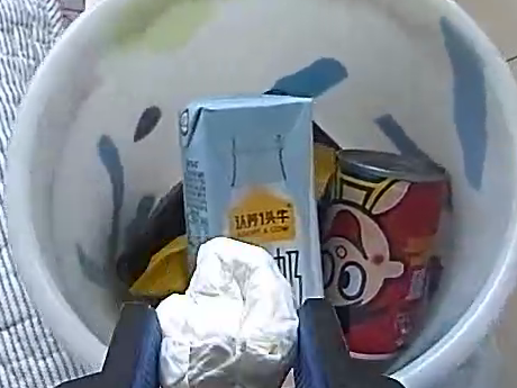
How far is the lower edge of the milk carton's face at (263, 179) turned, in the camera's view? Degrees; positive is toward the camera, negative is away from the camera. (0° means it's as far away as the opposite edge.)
-1
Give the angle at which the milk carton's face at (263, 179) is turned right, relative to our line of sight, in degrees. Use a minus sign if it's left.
20
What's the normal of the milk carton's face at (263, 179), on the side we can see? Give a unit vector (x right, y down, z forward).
(0.34, 0.04, -0.94)
